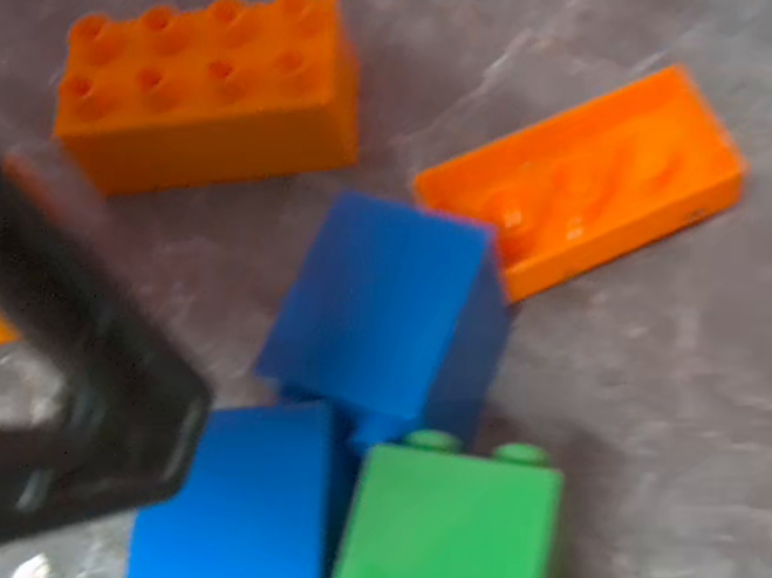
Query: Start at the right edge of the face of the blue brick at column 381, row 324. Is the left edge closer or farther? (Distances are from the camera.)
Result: farther
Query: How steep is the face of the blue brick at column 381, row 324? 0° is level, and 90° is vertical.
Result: 0 degrees
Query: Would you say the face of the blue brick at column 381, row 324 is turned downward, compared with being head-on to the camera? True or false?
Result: false
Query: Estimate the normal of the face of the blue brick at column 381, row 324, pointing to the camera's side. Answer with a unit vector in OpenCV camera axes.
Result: (-0.25, -0.56, -0.79)
